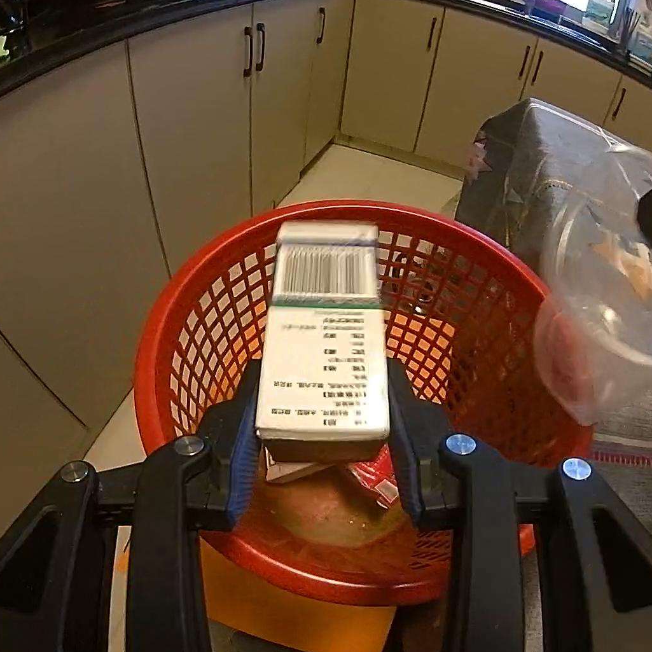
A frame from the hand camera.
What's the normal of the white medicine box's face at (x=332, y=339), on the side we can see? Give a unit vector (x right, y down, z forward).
x=0.01, y=-0.52, z=-0.86
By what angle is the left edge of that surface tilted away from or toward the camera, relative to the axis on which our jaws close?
0°
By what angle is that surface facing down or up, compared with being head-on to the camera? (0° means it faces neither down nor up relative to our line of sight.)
29° up
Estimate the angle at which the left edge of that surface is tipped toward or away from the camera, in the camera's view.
2° toward
